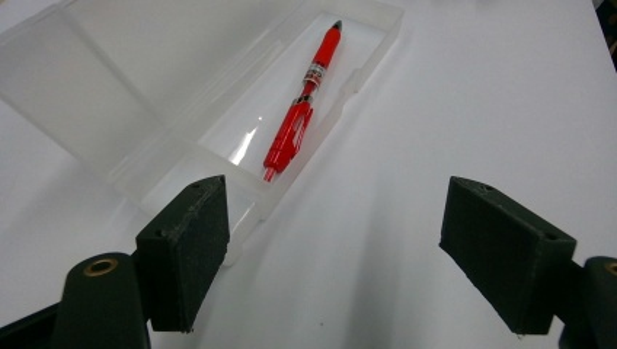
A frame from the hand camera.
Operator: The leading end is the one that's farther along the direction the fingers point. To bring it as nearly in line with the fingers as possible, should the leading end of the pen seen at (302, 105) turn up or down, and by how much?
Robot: turn it 44° down
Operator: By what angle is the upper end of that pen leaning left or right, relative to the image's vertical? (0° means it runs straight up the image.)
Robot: 23° right
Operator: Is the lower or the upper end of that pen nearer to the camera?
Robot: lower
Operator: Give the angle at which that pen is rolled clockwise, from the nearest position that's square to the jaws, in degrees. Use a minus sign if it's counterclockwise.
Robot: 25
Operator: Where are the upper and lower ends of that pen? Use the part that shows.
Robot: (338, 20) and (269, 182)
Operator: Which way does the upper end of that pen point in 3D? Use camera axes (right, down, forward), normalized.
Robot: (0.31, -0.84, 0.45)
